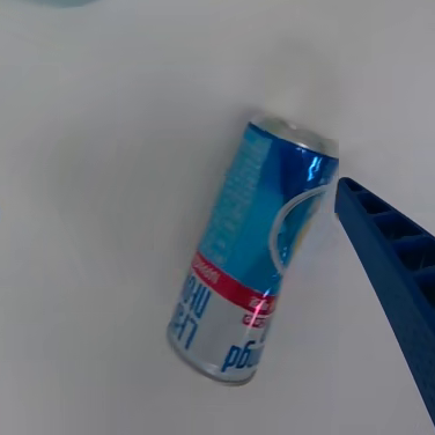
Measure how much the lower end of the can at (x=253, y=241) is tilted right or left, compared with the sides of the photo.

21 deg left

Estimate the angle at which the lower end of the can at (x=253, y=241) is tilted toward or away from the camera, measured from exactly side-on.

20 deg away from the camera

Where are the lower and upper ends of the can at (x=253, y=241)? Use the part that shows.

(x=203, y=373) and (x=297, y=125)

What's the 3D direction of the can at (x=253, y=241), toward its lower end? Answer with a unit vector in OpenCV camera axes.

(-0.36, 0.88, 0.30)

